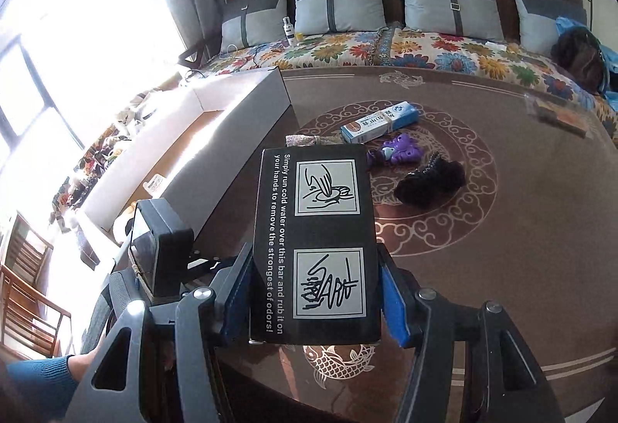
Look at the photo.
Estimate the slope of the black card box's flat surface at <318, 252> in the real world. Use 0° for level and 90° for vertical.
17 deg
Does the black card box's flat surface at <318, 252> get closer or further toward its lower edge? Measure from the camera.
Closer
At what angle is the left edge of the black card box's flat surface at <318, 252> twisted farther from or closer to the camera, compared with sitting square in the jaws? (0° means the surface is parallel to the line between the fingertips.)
Farther by 5 deg
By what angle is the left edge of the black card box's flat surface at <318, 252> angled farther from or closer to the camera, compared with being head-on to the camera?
Farther by 4 deg
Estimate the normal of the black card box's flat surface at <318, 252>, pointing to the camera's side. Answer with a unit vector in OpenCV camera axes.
(-0.10, -0.31, -0.94)
